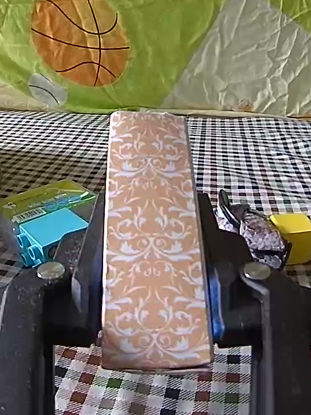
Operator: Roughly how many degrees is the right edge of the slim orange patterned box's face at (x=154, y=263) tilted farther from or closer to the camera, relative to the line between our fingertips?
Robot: 2° farther
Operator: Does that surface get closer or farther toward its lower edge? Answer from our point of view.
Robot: Closer
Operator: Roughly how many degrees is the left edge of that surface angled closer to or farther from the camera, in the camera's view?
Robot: 3° closer
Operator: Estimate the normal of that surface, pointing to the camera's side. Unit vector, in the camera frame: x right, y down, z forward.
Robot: (0.04, -0.48, -0.87)
